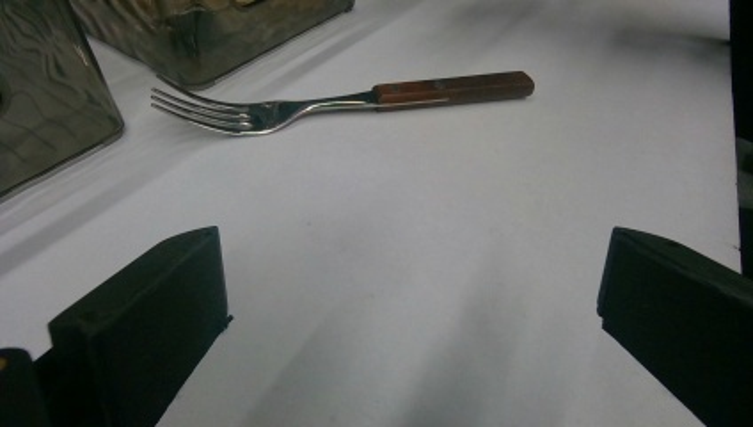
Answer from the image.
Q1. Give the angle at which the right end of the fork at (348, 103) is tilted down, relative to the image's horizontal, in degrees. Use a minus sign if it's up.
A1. -7

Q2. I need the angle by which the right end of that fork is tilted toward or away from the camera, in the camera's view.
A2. 16 degrees away

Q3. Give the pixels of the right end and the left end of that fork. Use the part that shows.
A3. (533, 79) and (157, 128)

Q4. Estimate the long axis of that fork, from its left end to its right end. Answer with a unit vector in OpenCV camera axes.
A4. (0.95, -0.20, 0.25)

